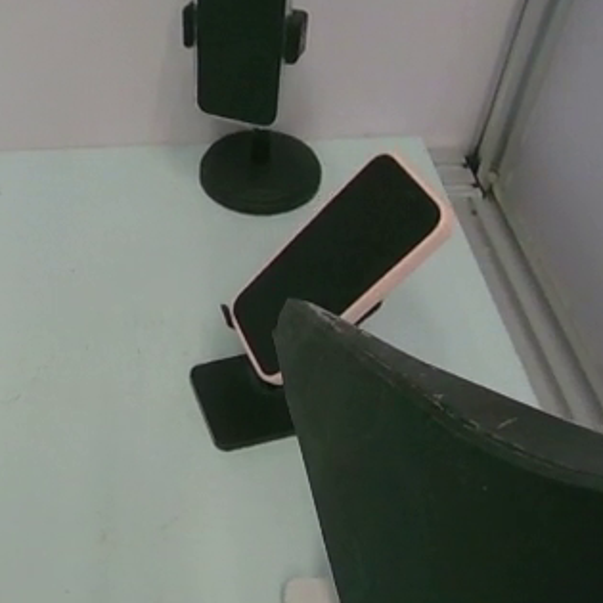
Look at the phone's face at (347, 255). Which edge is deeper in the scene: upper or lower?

the upper edge

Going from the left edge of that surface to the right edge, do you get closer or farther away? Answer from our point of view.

closer

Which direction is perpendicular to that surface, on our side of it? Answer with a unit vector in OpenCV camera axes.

(-0.62, -0.27, -0.73)

